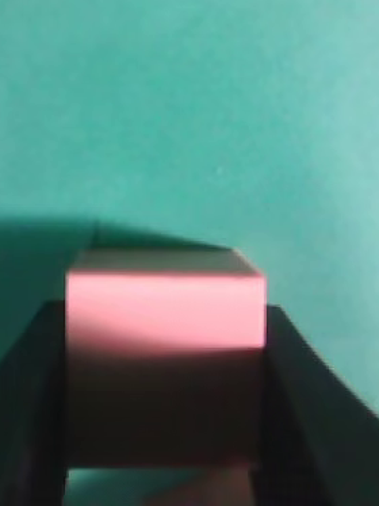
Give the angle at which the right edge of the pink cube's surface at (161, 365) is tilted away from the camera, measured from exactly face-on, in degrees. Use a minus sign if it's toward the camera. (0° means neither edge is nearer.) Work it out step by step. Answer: Normal (right, down, forward): x=0.09, y=0.16, z=-0.98
Result: 3
